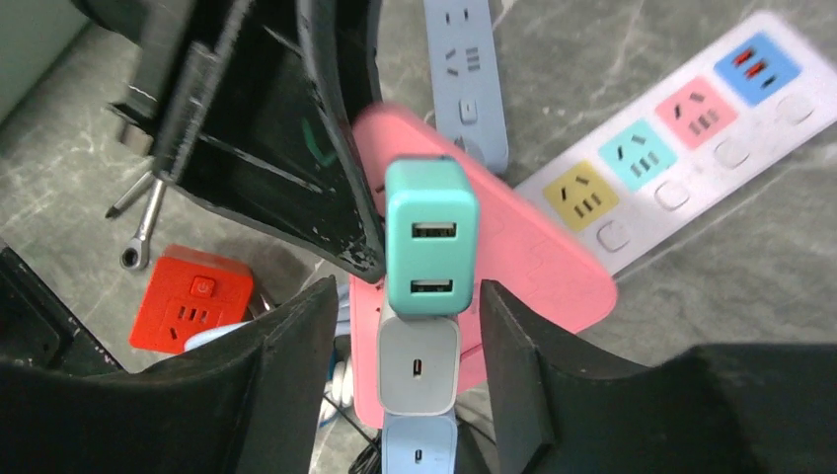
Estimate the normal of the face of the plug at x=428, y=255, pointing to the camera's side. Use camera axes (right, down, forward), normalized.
[0.02, 0.38, -0.92]
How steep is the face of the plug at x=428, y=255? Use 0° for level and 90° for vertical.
32 degrees
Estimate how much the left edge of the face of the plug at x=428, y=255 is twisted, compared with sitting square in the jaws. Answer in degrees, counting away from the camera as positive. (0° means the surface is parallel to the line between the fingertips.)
-3
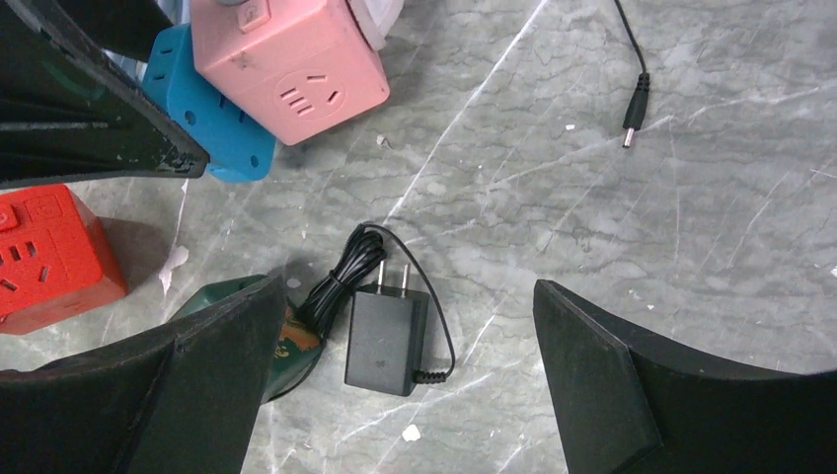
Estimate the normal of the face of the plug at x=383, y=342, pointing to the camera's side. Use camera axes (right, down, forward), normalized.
[-0.23, 0.03, -0.97]
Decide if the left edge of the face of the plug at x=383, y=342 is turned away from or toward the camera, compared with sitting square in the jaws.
Away from the camera
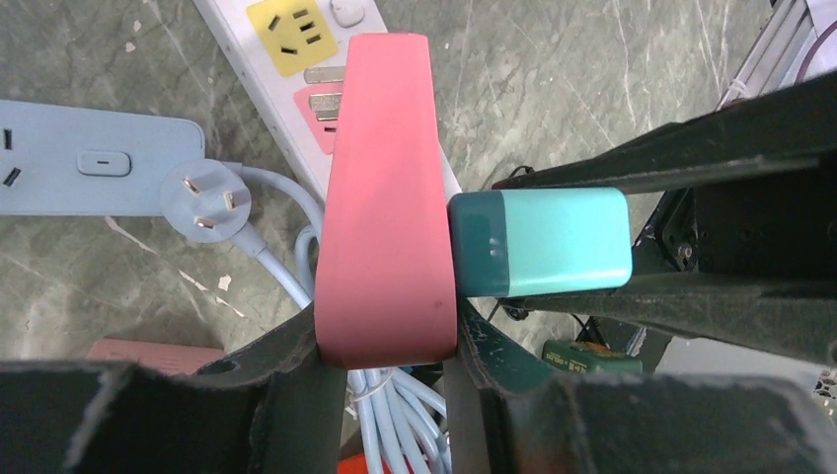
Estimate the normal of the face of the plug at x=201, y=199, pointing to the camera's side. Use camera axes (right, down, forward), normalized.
[0.21, -0.01, -0.98]
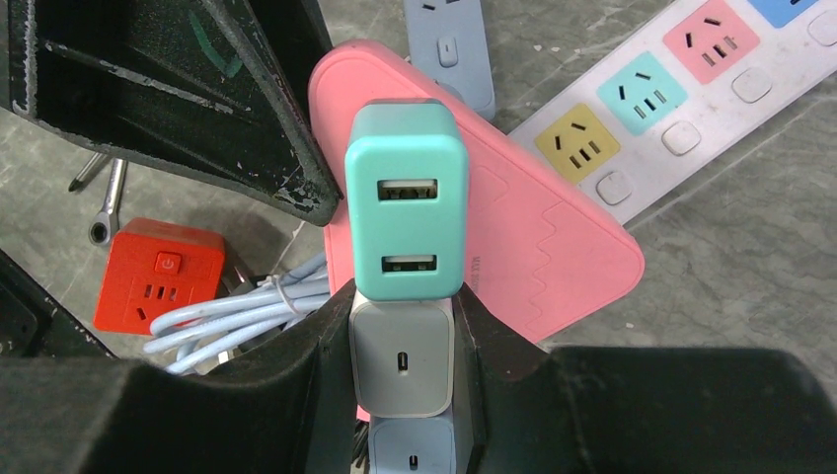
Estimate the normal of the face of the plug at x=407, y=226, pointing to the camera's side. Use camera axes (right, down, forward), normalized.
[0.01, 0.48, -0.88]
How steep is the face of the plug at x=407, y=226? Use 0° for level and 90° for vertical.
31 degrees
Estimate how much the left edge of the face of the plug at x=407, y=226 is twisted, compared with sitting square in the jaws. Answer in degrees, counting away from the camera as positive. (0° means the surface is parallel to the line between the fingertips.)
-2
